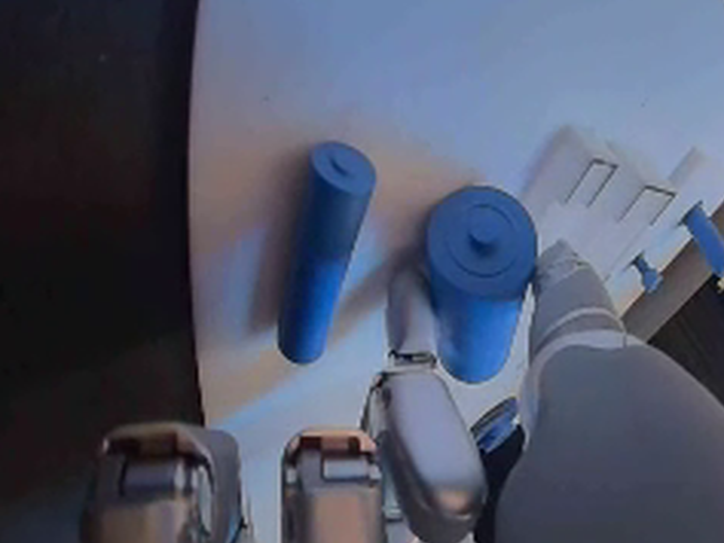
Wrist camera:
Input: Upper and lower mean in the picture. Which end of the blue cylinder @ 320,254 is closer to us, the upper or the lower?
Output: Upper.
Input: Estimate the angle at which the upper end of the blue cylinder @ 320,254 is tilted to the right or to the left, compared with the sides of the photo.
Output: 14 degrees right.
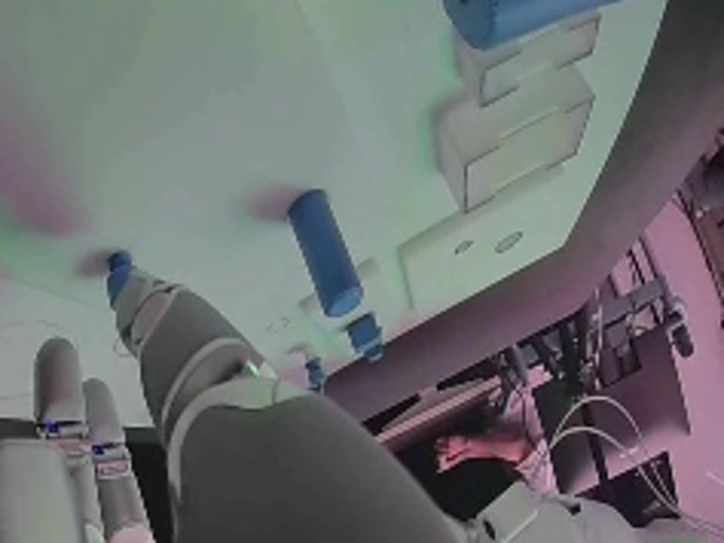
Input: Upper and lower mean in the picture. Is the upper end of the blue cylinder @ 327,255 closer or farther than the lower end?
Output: Farther.
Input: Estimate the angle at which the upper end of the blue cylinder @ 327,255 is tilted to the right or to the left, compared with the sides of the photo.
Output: 21 degrees left.
